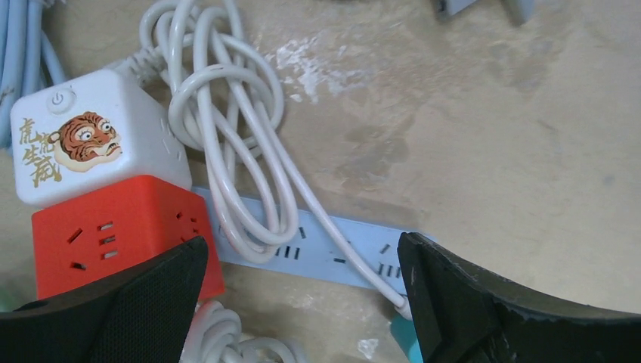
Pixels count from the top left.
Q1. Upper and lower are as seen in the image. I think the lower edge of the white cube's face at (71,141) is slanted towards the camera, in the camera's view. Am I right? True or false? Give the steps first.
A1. Normal (right, down, forward): [-0.10, -0.23, -0.97]
Result: True.

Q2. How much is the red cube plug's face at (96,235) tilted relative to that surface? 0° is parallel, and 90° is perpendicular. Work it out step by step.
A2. Normal (right, down, forward): [-0.11, -0.22, -0.97]
Other normal: [-0.10, -0.23, -0.97]
Result: 1°.

